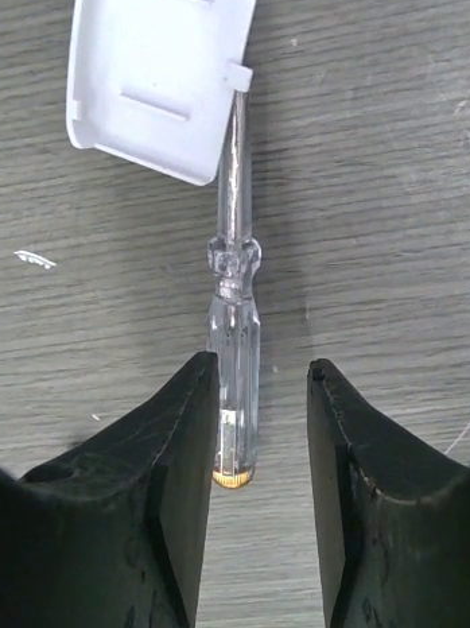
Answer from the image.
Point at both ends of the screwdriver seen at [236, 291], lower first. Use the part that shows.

[239, 488] and [233, 92]

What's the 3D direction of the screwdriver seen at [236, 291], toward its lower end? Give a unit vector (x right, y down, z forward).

x=0.02, y=0.93, z=0.37

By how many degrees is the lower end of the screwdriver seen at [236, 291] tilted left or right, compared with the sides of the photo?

1 degree right

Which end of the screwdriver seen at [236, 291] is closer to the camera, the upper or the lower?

upper

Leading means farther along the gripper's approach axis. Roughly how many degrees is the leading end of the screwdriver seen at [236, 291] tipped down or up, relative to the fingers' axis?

60 degrees up

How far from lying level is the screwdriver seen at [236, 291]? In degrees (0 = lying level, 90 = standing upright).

5 degrees

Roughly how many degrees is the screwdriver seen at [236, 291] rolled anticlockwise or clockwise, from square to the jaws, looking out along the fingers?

0 degrees

